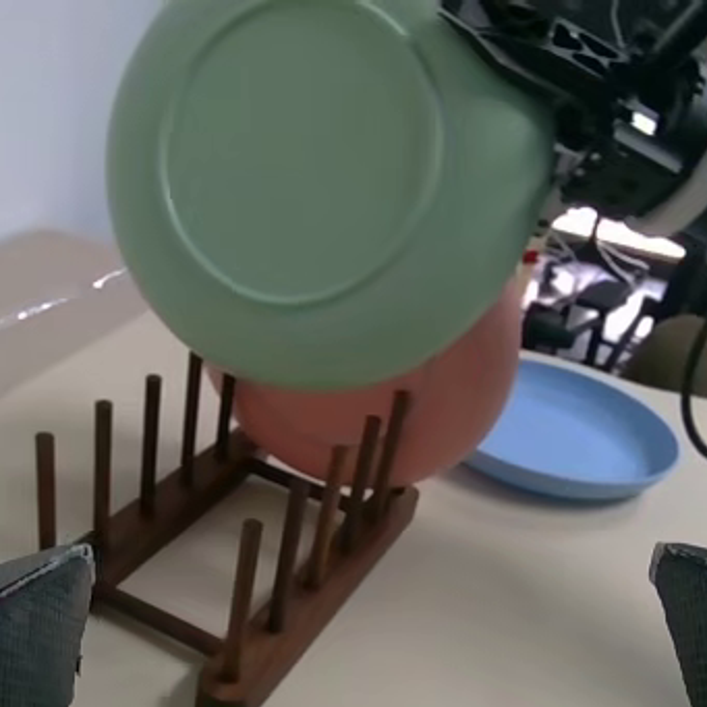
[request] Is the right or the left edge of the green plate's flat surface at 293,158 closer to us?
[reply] the right edge
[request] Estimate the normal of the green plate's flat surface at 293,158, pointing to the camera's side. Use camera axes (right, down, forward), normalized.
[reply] (-0.28, 0.05, -0.96)
